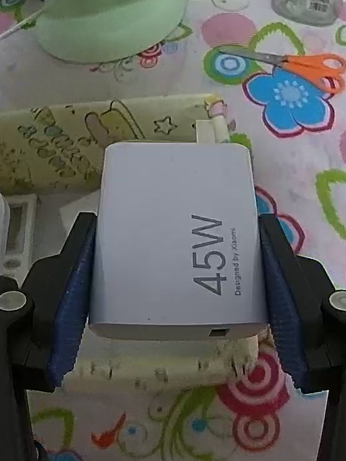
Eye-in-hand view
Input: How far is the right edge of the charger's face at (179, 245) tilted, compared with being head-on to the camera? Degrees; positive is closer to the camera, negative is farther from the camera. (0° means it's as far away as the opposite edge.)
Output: 0
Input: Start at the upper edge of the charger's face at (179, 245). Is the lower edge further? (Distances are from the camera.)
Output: Nope
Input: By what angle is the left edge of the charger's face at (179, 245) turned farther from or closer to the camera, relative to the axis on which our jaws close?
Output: Farther from the camera by 1 degree
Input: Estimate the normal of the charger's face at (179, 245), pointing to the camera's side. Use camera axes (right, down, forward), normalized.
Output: [-0.02, -0.34, -0.94]
